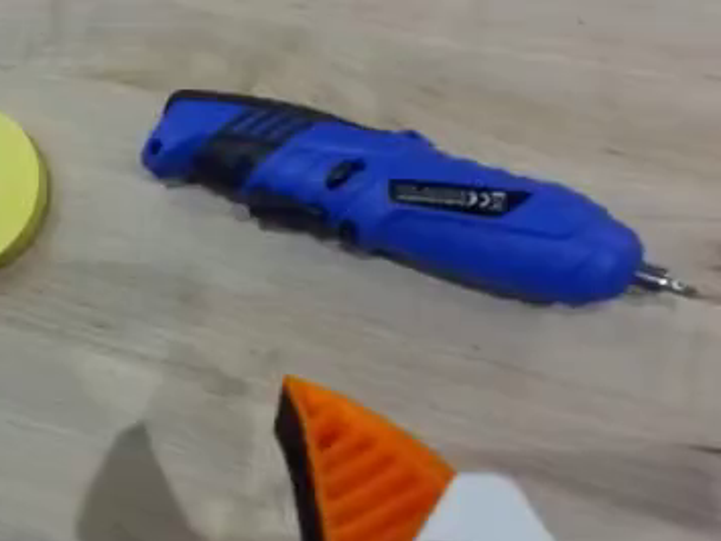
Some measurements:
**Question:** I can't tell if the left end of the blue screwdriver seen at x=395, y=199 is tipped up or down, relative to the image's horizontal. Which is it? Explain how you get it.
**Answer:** Ends: left x=152, y=121; right x=694, y=295
Result: up

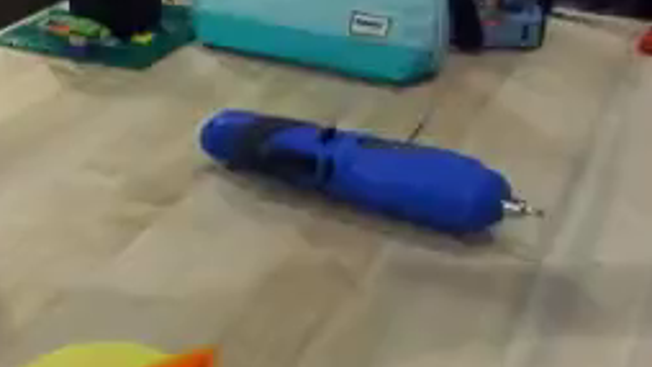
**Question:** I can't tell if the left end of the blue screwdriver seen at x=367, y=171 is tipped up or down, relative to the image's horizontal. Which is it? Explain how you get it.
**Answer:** Ends: left x=202, y=126; right x=539, y=218
Result: up

